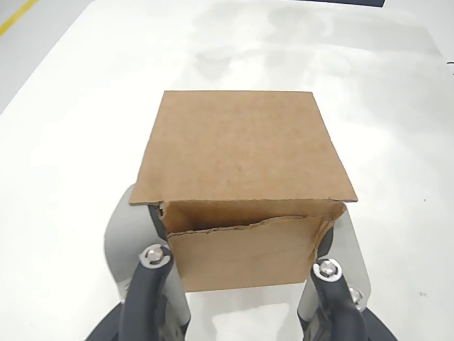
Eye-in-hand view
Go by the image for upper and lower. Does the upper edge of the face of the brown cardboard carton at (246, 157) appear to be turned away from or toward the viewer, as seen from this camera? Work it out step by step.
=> Normal (right, down, forward): x=-0.01, y=-0.69, z=-0.73
Result: away from the viewer
